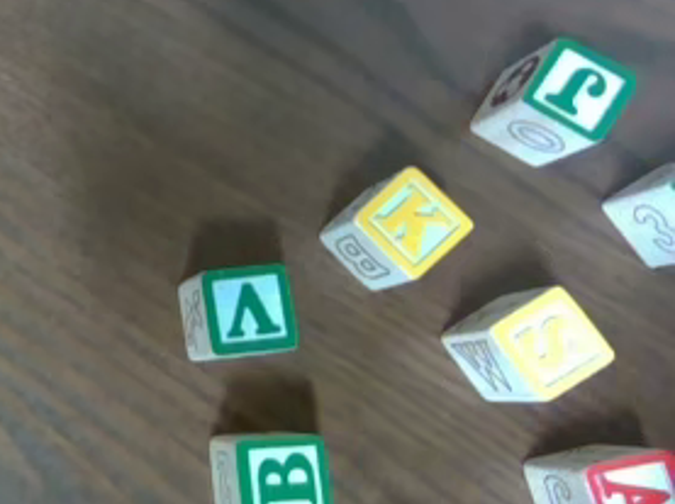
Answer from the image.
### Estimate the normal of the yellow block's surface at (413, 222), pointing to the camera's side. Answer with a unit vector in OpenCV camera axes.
(0.38, -0.17, -0.91)

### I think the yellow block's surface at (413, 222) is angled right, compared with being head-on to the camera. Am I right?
yes

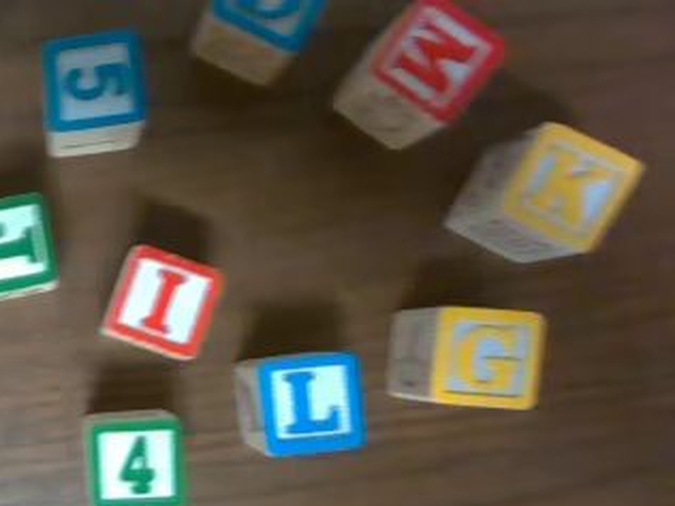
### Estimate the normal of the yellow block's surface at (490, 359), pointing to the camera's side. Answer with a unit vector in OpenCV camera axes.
(0.34, -0.11, -0.93)

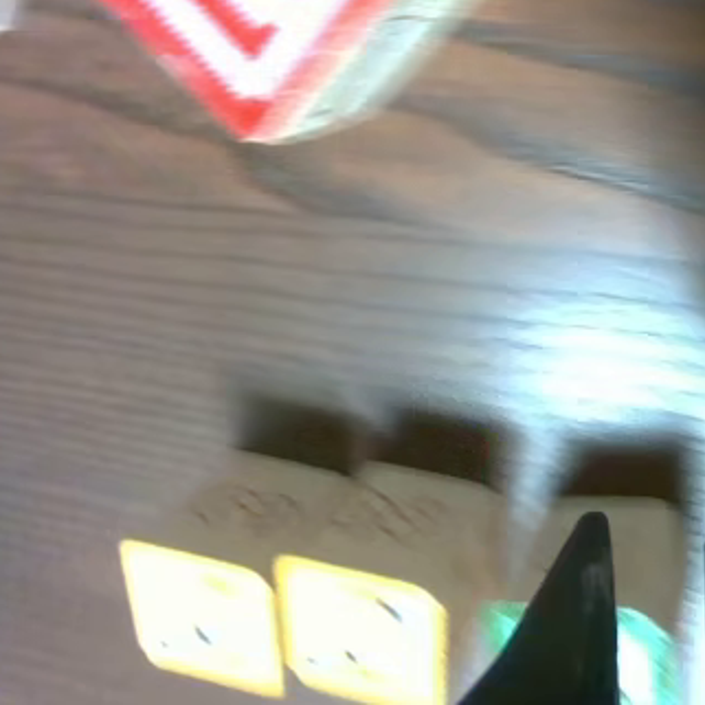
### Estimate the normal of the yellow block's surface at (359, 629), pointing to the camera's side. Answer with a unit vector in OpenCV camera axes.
(-0.51, 0.38, -0.77)

